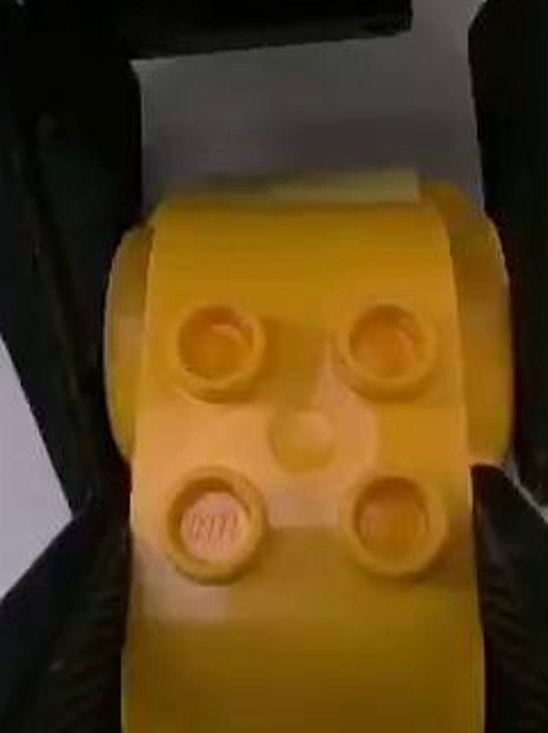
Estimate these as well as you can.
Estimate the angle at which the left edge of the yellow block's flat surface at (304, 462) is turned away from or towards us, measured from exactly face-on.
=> Away by 2°.
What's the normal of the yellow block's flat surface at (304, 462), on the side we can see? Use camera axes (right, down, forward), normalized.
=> x=-0.06, y=-0.21, z=-0.98
